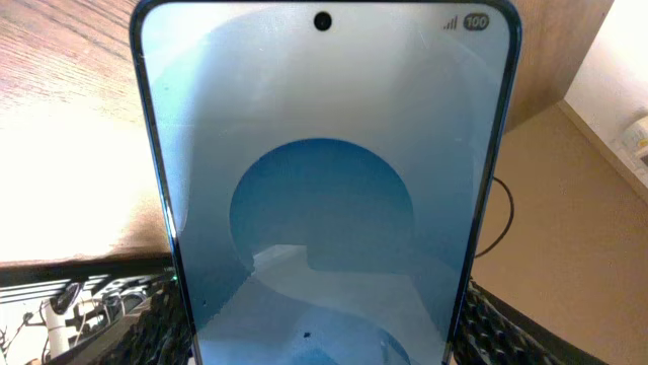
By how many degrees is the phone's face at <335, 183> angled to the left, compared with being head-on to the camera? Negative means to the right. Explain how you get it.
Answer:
Normal (right, down, forward): x=-0.03, y=0.37, z=-0.93
Result: 0
